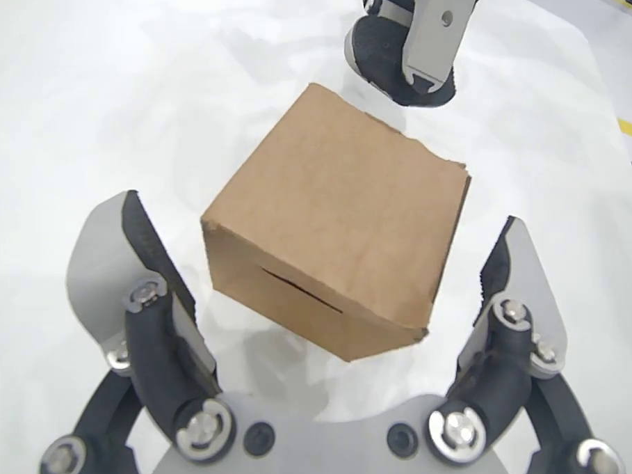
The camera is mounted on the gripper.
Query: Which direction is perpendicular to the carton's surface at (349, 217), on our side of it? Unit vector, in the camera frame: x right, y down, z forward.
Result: [0.23, -0.38, -0.90]
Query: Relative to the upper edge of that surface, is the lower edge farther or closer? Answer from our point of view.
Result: Closer.
